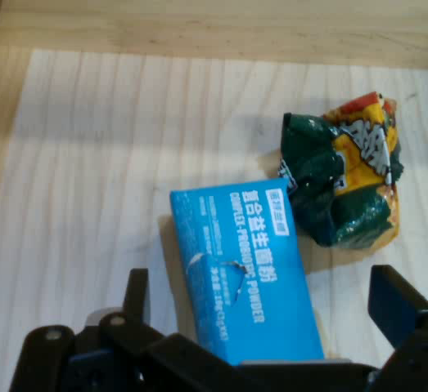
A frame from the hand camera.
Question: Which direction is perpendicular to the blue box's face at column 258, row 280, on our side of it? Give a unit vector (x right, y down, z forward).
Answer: [0.06, -0.39, -0.92]

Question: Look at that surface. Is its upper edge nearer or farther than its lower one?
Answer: Farther

